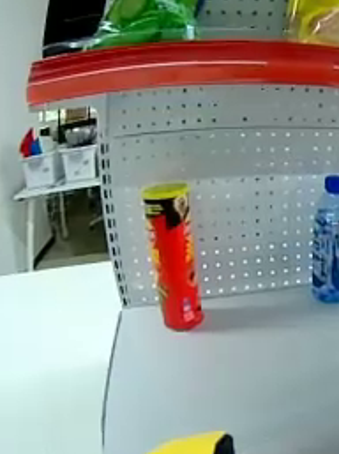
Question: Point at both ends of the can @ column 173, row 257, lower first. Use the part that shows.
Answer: column 185, row 330 and column 166, row 183

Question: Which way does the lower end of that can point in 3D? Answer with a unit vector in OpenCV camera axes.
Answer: x=0.11, y=0.95, z=0.31

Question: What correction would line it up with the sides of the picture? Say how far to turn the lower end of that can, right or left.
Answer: Turn it left by 7°.

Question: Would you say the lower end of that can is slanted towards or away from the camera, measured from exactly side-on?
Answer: Away.

